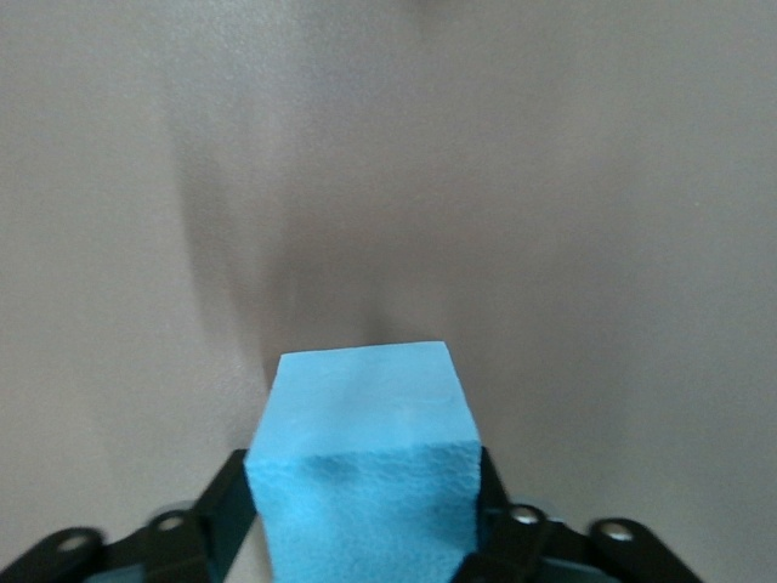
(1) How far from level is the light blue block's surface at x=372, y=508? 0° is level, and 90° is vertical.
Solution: 2 degrees
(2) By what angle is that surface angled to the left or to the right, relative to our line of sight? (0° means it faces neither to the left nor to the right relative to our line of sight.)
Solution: To the right by 2 degrees
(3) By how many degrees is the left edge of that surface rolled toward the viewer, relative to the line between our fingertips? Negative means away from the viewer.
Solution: 3
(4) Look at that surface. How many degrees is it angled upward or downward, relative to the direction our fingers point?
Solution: Downward by 10 degrees
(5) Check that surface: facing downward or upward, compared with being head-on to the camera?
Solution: Downward
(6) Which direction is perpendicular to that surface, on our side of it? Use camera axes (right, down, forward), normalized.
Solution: (0.06, 0.27, -0.96)
